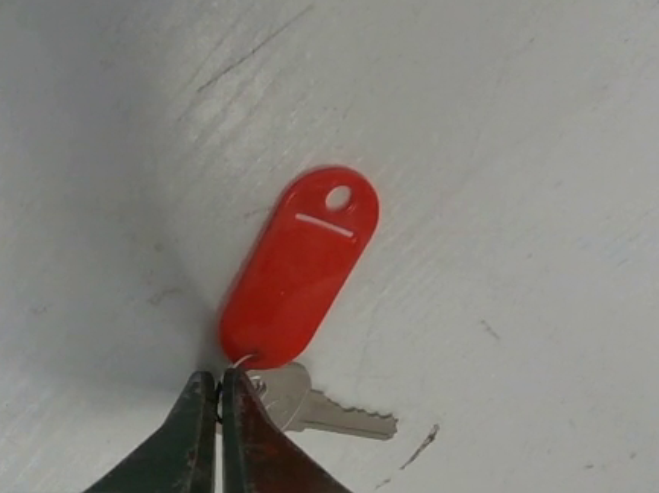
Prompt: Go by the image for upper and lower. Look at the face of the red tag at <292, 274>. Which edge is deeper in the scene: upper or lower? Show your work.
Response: Normal (right, down, forward): x=0.35, y=0.50, z=-0.79
Result: the lower edge

